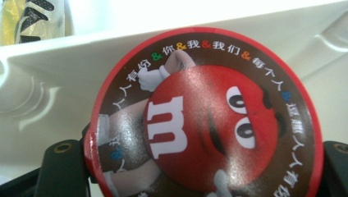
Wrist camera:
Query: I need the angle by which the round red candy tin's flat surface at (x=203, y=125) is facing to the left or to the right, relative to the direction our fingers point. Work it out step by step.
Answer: Normal (right, down, forward): (0.03, -0.23, -0.97)
Fingers: (-0.01, -0.31, 0.95)
Result: Right by 1°.
